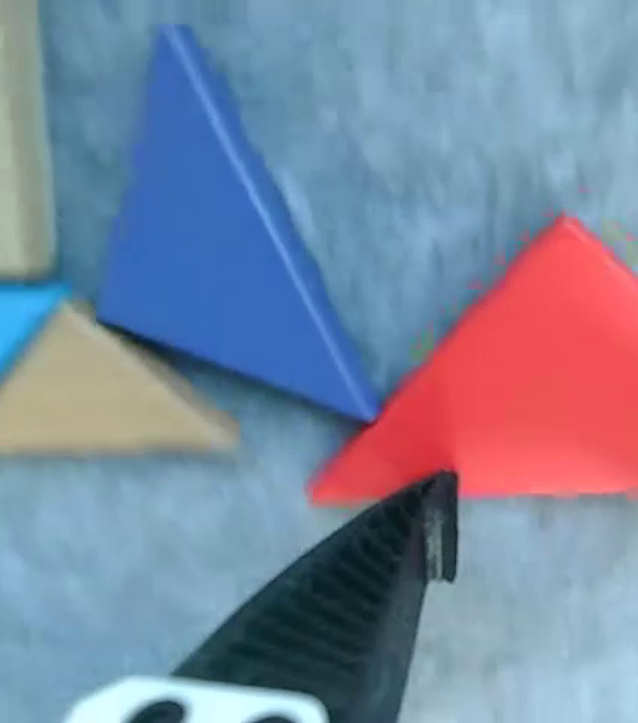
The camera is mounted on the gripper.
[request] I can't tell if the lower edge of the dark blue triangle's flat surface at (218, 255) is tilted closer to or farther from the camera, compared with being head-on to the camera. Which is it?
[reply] Farther
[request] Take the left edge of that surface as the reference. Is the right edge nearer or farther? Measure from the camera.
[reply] Nearer
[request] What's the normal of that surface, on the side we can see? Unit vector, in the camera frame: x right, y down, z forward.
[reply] [-0.26, 0.31, -0.92]
